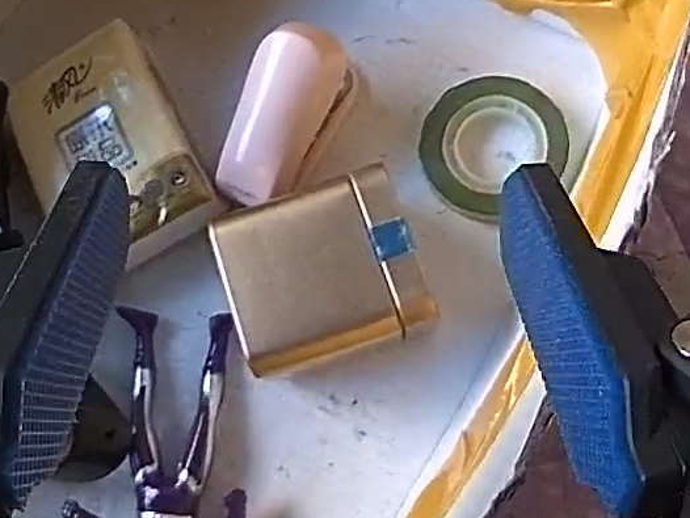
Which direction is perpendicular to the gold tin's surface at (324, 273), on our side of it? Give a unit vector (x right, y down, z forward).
x=-0.09, y=-0.17, z=-0.98

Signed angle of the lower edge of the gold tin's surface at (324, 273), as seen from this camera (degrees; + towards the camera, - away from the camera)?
9

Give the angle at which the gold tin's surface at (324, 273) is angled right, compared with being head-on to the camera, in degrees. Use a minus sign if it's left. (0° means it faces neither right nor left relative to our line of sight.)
-7

